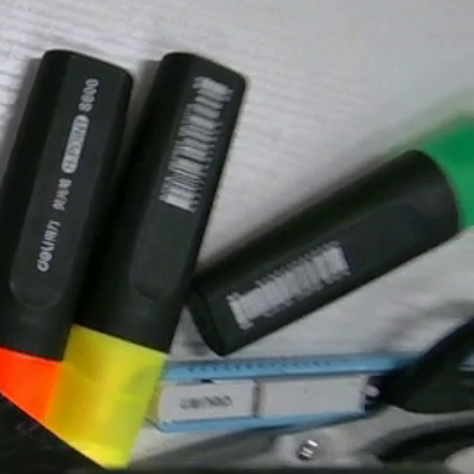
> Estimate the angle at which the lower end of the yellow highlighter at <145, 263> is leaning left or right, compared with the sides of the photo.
17 degrees left
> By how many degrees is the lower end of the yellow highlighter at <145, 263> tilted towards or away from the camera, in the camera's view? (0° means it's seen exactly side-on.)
6 degrees towards the camera
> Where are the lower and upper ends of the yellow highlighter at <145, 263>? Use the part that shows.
<86, 458> and <206, 57>
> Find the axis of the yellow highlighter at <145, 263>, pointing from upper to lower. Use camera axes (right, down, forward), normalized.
x=-0.25, y=0.96, z=-0.15
